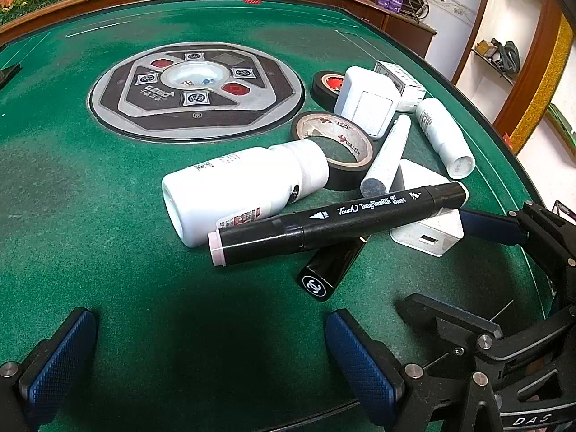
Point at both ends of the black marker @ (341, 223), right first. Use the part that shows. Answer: (468, 192) and (209, 251)
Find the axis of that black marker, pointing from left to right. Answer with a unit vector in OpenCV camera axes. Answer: [0.94, -0.19, 0.27]
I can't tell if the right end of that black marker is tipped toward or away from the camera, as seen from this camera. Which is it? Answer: away
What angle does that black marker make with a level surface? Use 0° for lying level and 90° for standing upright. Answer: 6°
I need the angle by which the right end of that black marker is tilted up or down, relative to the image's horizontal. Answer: up by 13°
